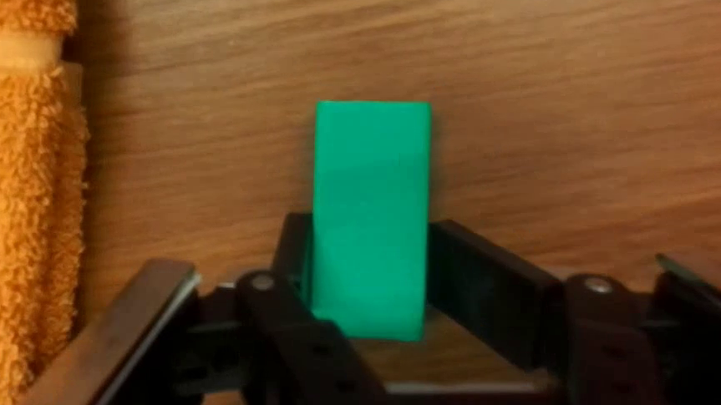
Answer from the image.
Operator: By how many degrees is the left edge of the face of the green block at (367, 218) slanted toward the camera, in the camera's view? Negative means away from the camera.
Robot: 1
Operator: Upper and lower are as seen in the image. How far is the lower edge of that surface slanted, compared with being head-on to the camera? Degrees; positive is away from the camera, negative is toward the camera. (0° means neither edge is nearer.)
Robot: 3
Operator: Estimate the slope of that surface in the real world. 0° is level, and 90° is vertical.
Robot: 3°.
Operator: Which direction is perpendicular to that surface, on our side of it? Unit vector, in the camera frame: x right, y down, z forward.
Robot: x=0.01, y=0.02, z=-1.00
